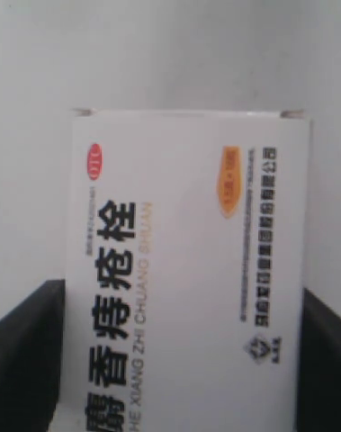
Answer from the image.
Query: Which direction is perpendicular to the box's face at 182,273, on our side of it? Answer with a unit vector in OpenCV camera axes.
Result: [-0.20, -0.01, -0.98]
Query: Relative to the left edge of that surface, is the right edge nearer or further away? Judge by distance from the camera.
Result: nearer
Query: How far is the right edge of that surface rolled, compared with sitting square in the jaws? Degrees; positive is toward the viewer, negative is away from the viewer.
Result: 11
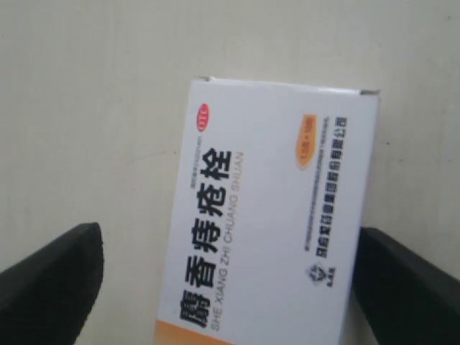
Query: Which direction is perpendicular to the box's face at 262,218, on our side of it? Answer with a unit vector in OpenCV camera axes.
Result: [-0.30, -0.01, -0.95]
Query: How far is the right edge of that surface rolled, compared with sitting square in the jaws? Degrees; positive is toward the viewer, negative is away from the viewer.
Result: 18
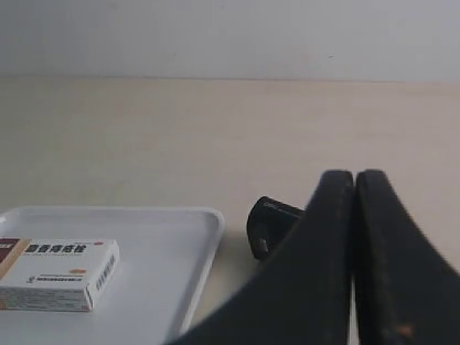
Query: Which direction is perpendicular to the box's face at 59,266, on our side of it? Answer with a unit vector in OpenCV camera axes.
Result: [-0.16, -0.78, -0.61]
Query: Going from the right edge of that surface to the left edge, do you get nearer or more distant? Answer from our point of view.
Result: more distant
